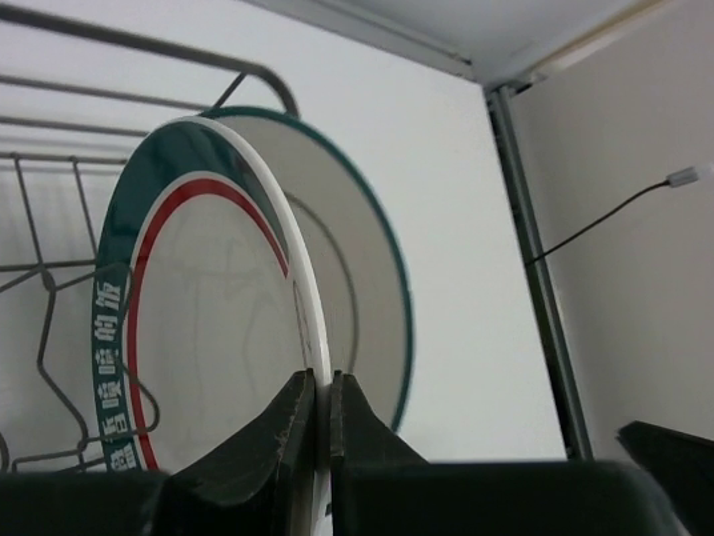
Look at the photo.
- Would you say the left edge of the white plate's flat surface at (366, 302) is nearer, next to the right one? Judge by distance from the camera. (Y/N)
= N
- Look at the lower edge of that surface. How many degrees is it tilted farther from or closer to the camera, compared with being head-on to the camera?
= closer by 1 degree
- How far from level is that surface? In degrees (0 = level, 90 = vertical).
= 55 degrees
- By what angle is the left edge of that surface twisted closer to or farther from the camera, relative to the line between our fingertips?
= farther by 11 degrees
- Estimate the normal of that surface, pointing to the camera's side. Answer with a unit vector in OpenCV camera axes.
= x=-0.17, y=-0.08, z=-0.98
